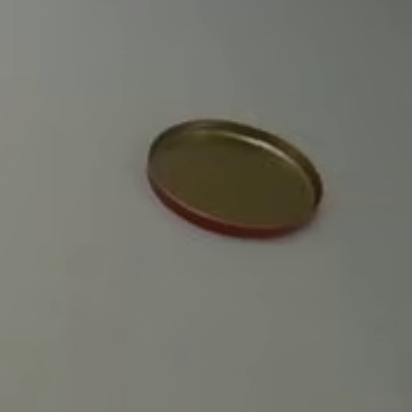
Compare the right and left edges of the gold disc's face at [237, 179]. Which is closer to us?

The left edge.

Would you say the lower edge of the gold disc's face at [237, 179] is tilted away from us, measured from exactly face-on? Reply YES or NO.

NO

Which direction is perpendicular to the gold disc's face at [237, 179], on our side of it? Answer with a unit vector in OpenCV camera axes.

x=0.26, y=-0.72, z=-0.65

